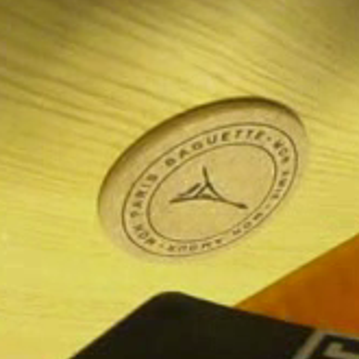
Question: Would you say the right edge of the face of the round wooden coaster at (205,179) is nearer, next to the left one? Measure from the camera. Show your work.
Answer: Normal (right, down, forward): x=0.53, y=0.66, z=-0.54
Result: Nope.

